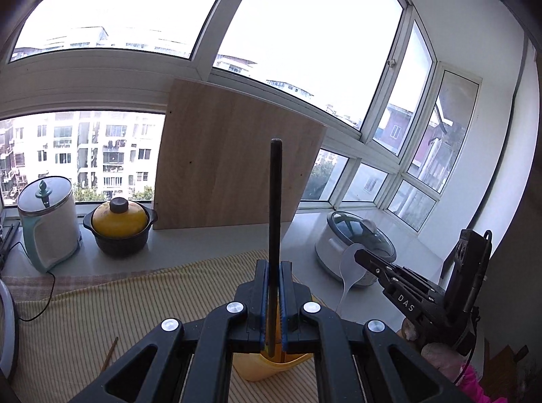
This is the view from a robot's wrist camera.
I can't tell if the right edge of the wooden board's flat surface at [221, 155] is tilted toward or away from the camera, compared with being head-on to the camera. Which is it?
away

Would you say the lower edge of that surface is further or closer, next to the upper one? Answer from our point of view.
further

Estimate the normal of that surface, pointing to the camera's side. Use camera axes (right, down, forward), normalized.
x=0.55, y=0.46, z=-0.69

